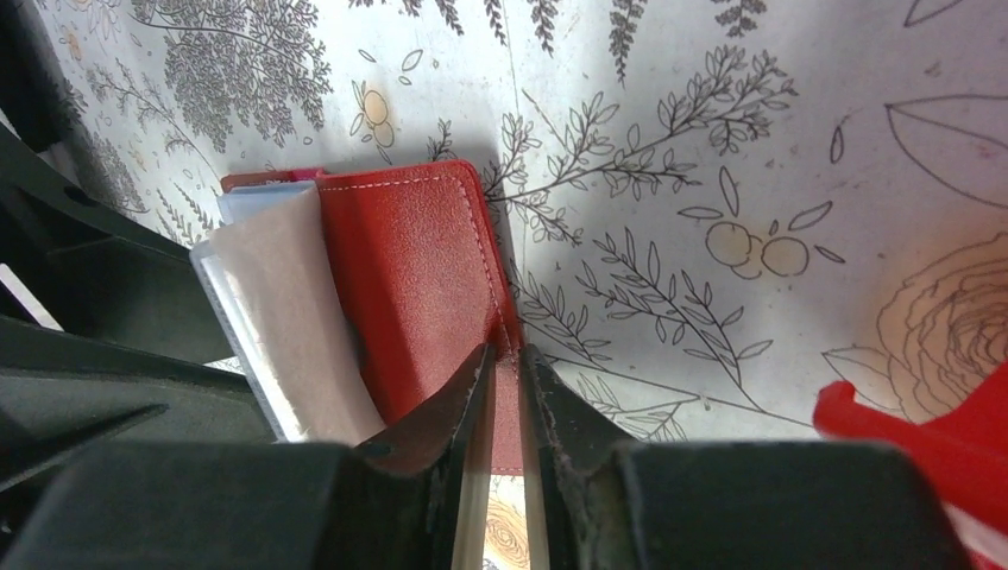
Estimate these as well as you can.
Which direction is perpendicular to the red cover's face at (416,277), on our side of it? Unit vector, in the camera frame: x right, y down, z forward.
[-0.43, 0.42, -0.80]
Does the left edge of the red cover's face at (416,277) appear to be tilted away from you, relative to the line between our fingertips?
Yep
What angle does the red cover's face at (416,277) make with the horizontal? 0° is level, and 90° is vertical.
12°
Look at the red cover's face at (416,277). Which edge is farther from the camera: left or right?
Left
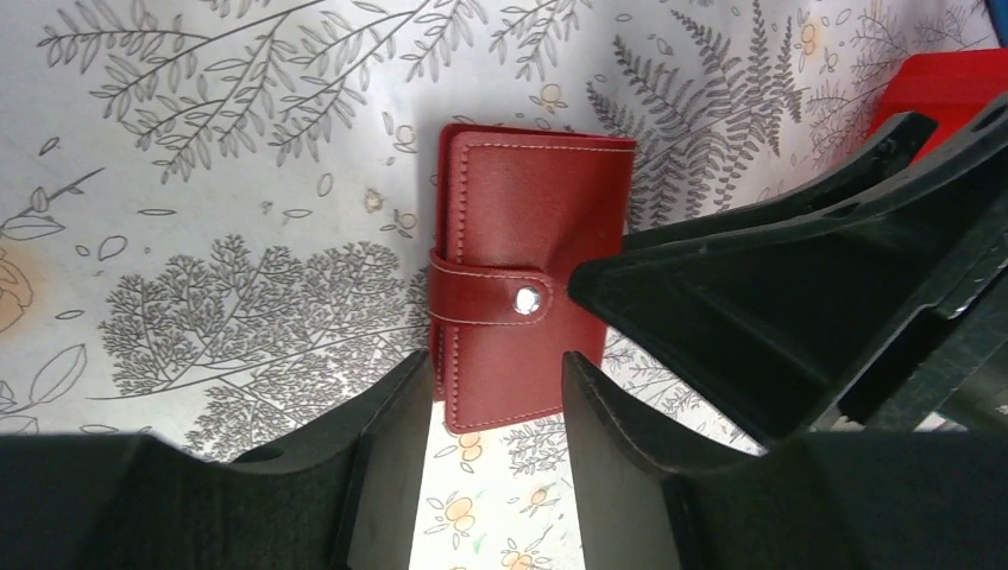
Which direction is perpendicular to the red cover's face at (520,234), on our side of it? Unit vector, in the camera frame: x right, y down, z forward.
[0.42, 0.32, -0.85]
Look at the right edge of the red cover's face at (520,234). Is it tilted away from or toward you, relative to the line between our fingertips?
Away
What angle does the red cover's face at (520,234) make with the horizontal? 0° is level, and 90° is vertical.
2°
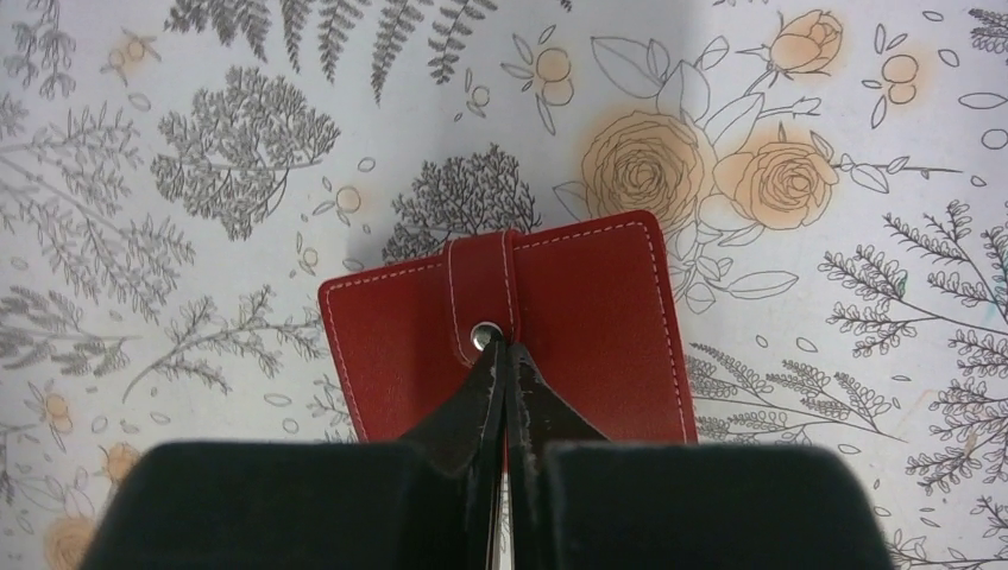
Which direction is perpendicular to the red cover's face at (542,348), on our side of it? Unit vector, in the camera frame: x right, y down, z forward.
[-0.14, 0.10, -0.99]
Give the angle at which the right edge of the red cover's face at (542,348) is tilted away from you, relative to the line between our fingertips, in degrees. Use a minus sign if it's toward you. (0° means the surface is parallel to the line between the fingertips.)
-7
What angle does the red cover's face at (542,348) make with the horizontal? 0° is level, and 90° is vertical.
5°
